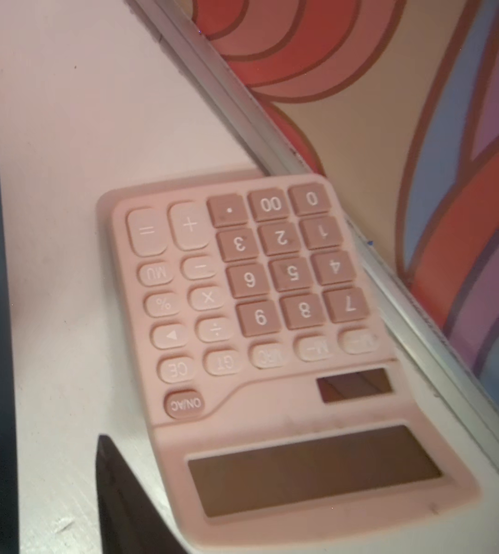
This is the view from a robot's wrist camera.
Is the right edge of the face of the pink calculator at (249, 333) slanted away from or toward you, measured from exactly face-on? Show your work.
Normal (right, down, forward): (0.54, -0.24, -0.81)
Result: away

